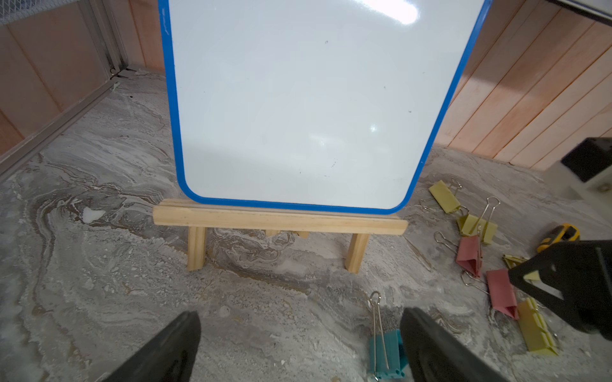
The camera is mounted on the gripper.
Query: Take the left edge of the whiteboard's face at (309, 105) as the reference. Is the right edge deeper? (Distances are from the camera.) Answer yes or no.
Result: yes
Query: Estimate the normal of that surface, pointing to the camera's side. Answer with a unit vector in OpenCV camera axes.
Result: (0.15, 0.45, -0.88)
